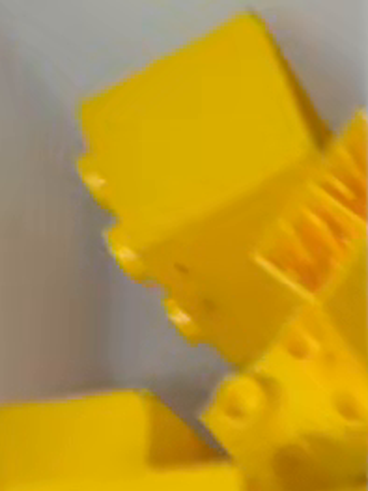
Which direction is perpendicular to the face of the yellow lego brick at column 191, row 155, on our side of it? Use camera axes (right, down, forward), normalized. [-0.51, -0.55, -0.66]
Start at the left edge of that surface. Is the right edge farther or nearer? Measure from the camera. Nearer.
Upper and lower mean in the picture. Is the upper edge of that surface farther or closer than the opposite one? Farther.
